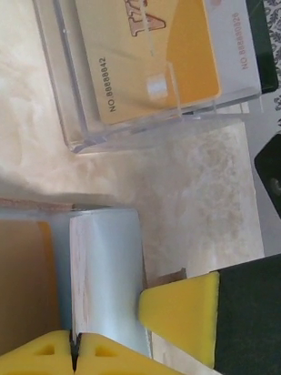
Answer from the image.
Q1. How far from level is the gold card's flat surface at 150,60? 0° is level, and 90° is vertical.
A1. 69°.

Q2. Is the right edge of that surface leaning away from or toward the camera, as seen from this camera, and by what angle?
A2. 3° toward the camera.

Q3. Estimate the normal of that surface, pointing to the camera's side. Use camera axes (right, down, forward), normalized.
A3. [-0.06, 0.06, -1.00]

